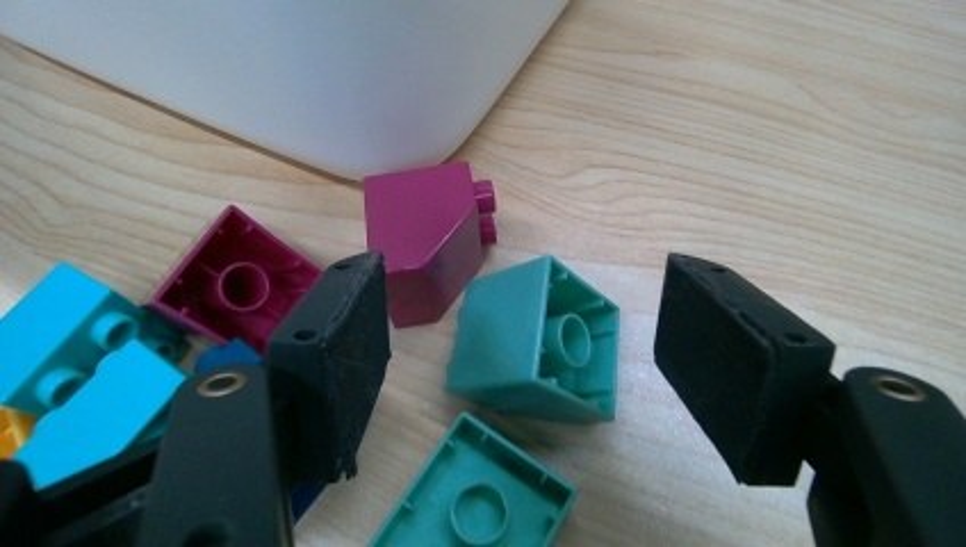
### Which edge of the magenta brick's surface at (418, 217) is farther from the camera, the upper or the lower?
The upper edge.

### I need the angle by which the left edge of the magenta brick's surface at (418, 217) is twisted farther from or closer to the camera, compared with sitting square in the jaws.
Farther from the camera by 2°.

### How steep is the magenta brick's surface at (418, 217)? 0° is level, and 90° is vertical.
1°.

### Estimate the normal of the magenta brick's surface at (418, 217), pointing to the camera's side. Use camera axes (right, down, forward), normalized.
x=-0.03, y=-0.48, z=-0.88

